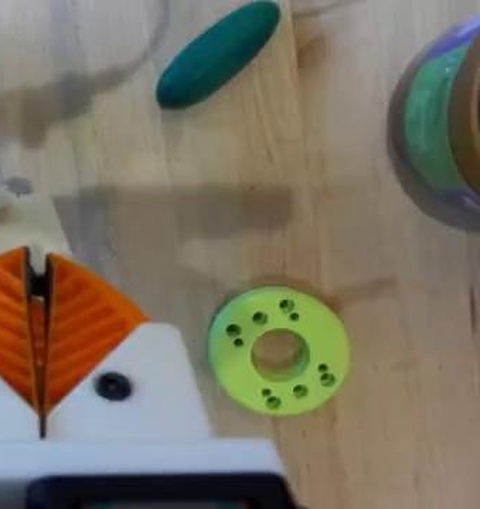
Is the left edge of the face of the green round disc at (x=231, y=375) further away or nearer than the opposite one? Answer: nearer
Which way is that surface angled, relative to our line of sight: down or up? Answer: down
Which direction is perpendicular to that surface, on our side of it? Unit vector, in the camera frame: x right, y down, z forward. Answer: [0.21, 0.12, -0.97]
